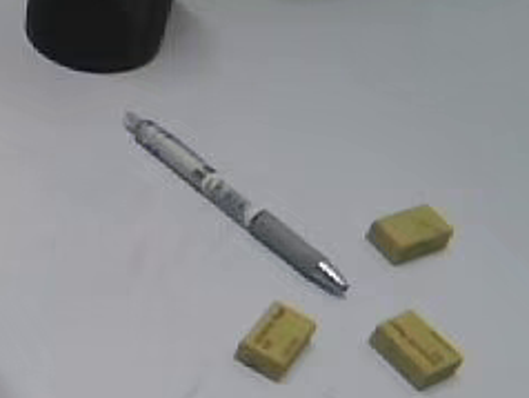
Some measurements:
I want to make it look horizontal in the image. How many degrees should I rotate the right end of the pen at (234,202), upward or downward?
Turn it up by 38°

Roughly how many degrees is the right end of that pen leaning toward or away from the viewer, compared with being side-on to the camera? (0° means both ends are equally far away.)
Toward by 28°

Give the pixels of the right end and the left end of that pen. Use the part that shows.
(346,291) and (125,115)

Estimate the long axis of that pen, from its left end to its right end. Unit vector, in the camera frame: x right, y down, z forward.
[0.70, 0.56, -0.44]

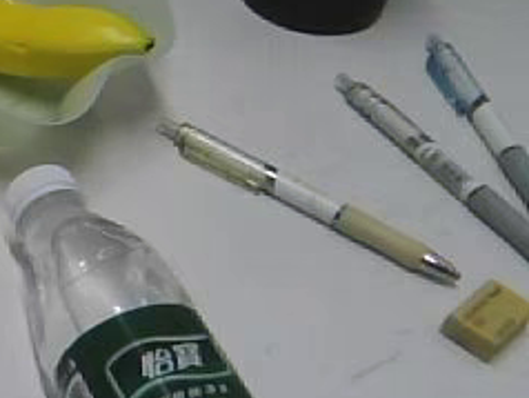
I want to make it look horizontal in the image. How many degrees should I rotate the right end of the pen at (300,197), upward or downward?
Turn it up by 27°

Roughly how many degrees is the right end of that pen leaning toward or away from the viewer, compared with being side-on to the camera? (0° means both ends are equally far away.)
Toward by 11°

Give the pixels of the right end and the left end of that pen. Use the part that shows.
(458,277) and (158,125)

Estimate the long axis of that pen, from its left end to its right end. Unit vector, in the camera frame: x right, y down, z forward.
[0.85, 0.48, -0.22]

